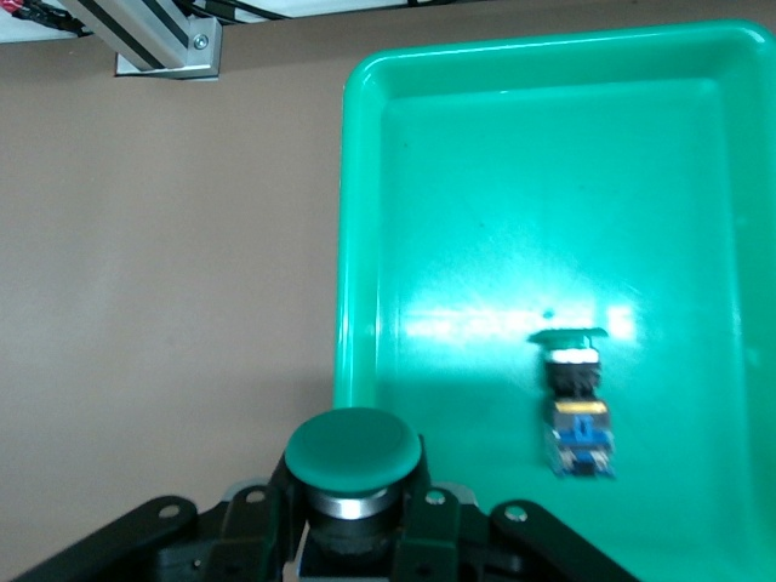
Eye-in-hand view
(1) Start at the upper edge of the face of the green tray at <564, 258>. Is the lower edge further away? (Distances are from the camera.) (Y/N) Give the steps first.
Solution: Normal (right, down, forward): (-0.17, -0.13, -0.98)
Result: N
